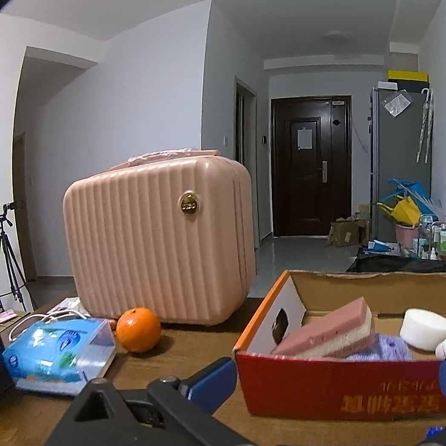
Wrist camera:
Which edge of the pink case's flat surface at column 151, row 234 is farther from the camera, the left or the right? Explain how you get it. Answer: Normal (right, down, forward): [-0.34, 0.15, -0.93]
Result: the left edge
